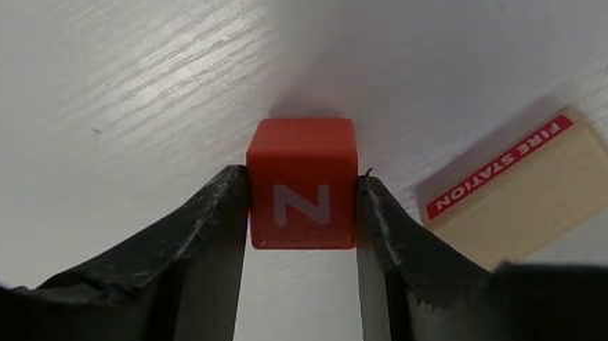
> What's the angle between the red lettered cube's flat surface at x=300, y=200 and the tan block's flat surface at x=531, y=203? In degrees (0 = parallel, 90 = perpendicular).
7°.
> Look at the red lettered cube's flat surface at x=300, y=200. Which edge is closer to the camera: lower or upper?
The upper edge.
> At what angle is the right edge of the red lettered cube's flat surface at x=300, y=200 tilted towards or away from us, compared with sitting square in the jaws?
Away from us by 4°.
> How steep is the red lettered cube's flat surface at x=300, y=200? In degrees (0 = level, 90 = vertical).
6°.
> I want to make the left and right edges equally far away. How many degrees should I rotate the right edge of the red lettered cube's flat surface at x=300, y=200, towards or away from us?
Turn it towards us by 2°.
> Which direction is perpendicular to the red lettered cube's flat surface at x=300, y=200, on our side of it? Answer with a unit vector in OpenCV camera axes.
x=0.03, y=0.40, z=-0.92
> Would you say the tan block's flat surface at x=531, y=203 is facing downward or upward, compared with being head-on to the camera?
Downward.
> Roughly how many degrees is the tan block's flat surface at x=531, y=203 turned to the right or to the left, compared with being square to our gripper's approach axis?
To the left by 2°.
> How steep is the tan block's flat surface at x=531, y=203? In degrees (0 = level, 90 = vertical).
0°.
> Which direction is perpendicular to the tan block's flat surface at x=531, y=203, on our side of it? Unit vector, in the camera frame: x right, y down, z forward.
x=-0.08, y=0.42, z=-0.90
